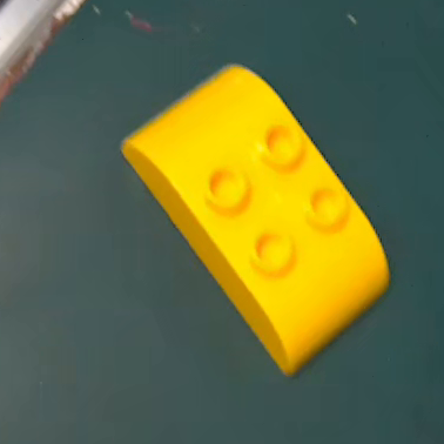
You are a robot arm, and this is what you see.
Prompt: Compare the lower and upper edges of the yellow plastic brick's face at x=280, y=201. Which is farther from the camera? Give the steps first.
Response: Normal (right, down, forward): [0.17, -0.28, -0.95]
Result: the upper edge

